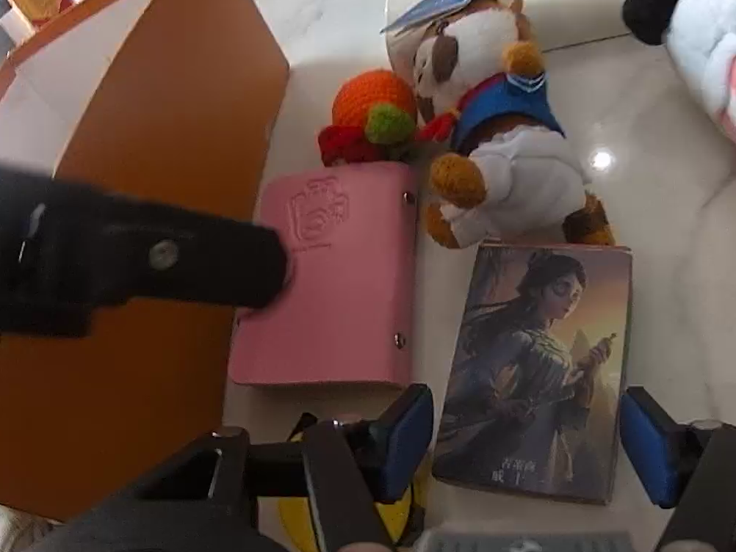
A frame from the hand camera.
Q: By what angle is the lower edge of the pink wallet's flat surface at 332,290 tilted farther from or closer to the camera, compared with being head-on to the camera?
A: Closer by 28 deg
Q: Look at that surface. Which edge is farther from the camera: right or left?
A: Left
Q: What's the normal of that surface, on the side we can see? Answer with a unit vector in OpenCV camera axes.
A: [-0.35, -0.46, -0.82]
